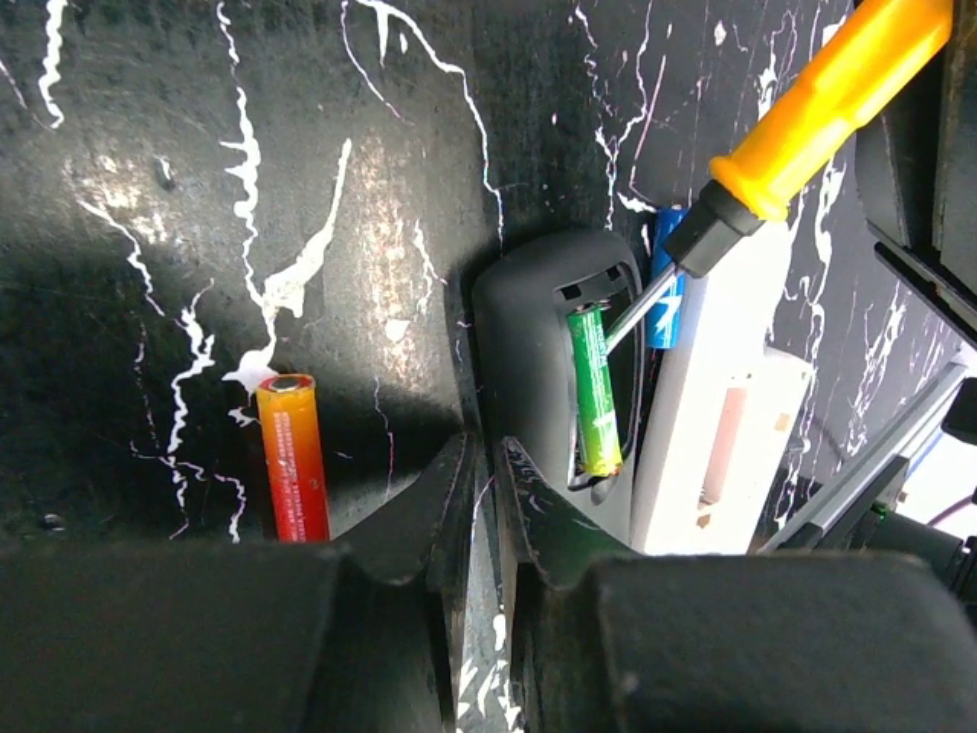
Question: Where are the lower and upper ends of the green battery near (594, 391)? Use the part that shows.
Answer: (604, 476) and (584, 306)

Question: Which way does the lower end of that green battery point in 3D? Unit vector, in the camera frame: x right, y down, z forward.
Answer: (0.17, 0.93, 0.32)

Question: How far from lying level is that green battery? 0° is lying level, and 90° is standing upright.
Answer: 8°.

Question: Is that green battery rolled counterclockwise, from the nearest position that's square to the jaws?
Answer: Yes.

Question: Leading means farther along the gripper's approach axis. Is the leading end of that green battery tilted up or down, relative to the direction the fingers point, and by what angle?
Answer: Up by 60°.

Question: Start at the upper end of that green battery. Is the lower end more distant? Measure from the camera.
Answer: Yes.

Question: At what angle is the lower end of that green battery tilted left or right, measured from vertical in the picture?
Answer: Right by 7°.

